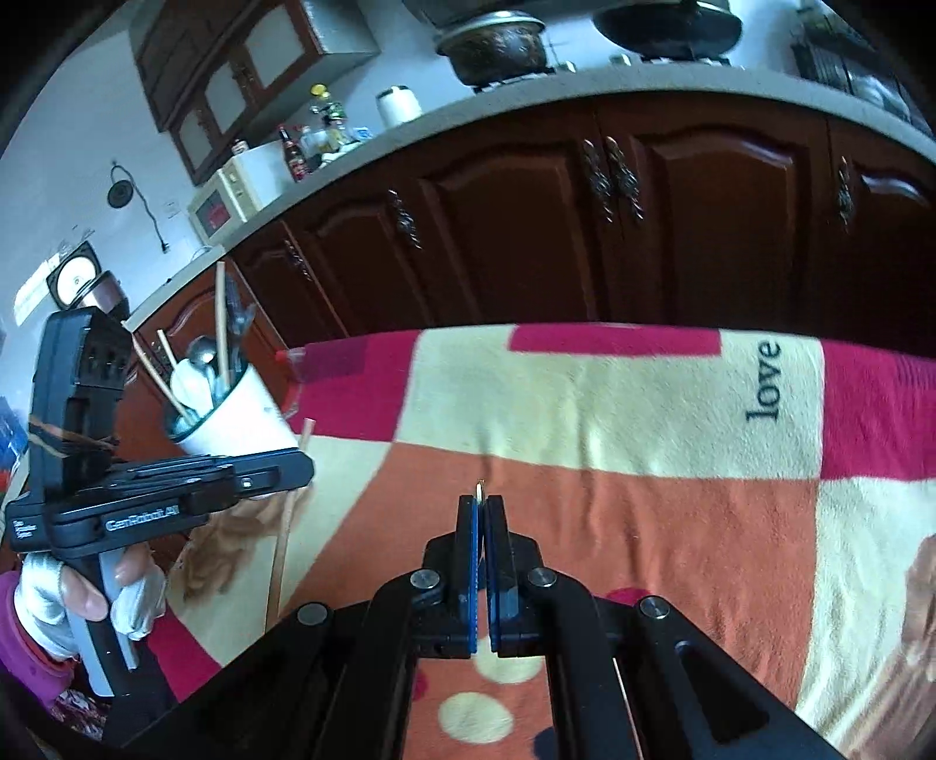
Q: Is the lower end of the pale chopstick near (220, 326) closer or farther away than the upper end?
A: Farther away
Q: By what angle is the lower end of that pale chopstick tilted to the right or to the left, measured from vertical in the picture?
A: Right by 2 degrees
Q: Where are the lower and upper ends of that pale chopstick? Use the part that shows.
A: (226, 391) and (220, 260)
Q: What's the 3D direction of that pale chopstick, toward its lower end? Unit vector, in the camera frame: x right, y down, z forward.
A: [-0.15, 0.93, 0.34]
